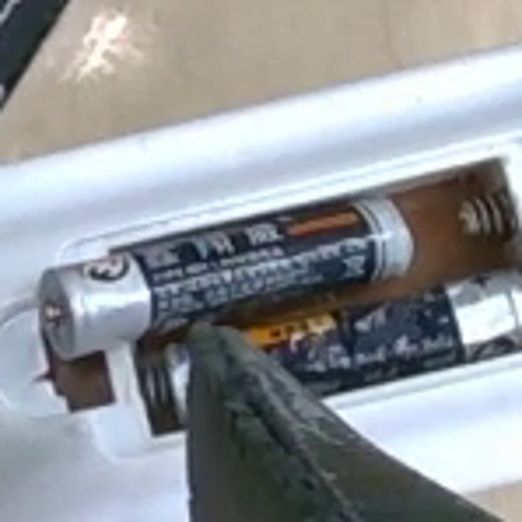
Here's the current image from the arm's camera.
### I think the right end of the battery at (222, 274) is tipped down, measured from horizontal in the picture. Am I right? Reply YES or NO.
NO

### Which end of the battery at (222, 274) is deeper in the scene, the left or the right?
right

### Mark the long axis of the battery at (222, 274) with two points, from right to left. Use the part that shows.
(410, 229) and (39, 318)

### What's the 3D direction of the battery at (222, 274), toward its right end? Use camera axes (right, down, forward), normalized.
[0.95, -0.24, 0.22]

